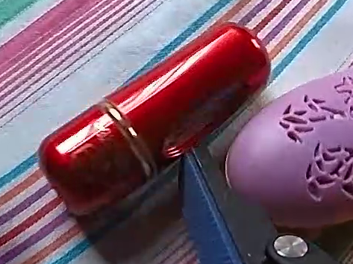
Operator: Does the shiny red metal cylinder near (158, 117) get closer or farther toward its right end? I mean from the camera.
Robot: Farther
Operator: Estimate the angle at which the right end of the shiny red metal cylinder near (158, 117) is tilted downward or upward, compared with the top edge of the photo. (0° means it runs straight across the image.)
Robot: 36 degrees upward
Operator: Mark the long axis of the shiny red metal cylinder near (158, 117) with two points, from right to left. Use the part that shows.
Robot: (259, 40) and (54, 189)
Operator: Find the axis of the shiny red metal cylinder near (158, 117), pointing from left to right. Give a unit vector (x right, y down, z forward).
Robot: (0.76, -0.57, 0.31)
